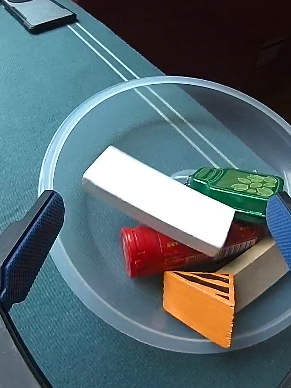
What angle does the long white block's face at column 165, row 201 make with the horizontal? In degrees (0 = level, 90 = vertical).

2°

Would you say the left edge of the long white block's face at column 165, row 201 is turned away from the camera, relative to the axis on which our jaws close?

no

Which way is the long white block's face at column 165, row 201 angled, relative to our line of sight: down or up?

up

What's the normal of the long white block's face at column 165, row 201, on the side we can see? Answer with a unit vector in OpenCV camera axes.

x=0.12, y=-0.45, z=-0.88

